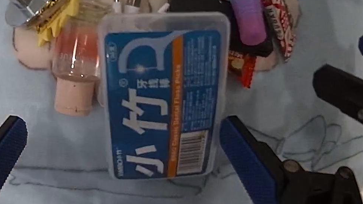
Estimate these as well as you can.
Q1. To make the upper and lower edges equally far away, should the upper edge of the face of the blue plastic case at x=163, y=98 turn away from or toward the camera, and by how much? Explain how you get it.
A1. Normal (right, down, forward): x=0.21, y=0.40, z=-0.89
Result: Turn it 23 degrees away from the camera.

